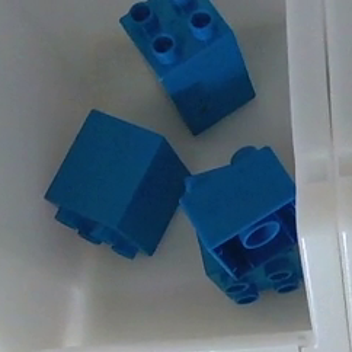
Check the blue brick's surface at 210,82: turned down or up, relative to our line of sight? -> down
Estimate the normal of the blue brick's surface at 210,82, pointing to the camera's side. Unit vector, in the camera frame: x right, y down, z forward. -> (0.44, 0.70, -0.57)
